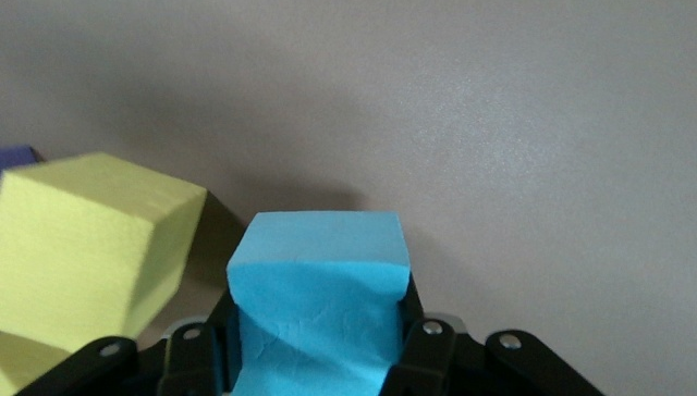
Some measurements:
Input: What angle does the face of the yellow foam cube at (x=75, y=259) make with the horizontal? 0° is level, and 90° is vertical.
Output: 1°.
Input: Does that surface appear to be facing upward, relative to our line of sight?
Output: No.
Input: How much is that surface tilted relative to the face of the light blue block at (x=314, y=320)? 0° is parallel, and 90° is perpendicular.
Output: 2°.
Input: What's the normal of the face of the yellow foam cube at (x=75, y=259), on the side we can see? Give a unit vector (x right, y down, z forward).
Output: (0.03, 0.21, -0.98)
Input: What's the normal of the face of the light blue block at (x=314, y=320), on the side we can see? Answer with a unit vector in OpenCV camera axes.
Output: (0.01, 0.24, -0.97)
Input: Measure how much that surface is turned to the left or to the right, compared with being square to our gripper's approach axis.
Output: 0°.
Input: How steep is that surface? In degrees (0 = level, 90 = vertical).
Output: 2°.
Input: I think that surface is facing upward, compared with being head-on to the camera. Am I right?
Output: No.
